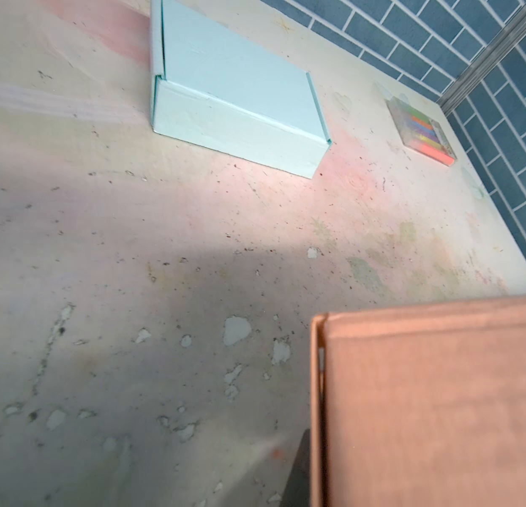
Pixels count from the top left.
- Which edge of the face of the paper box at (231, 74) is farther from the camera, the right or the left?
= the right edge
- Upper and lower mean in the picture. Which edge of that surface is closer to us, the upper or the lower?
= the lower edge
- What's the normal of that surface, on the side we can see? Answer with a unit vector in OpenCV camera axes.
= x=0.38, y=-0.48, z=-0.79
